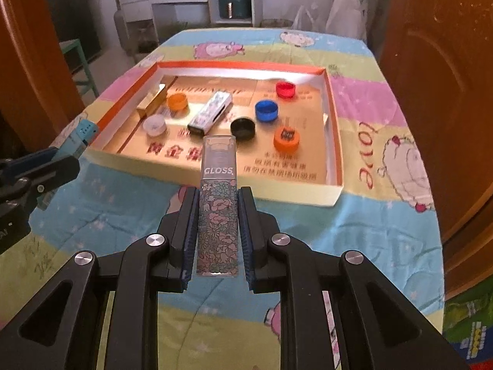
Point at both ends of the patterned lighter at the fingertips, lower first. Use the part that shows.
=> (214, 275) and (220, 135)
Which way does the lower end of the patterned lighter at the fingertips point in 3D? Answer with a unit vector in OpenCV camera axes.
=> [0.04, 0.88, -0.48]
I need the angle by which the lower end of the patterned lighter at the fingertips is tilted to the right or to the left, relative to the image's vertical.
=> 2° to the left.
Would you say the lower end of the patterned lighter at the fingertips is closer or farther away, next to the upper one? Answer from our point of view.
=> Closer.
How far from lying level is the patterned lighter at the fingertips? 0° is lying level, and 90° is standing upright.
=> 7°.
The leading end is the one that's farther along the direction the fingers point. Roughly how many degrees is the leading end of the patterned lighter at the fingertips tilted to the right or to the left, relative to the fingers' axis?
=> 2° to the right.
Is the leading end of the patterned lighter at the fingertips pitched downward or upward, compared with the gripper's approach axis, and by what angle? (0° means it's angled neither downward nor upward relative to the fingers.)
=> 34° upward.
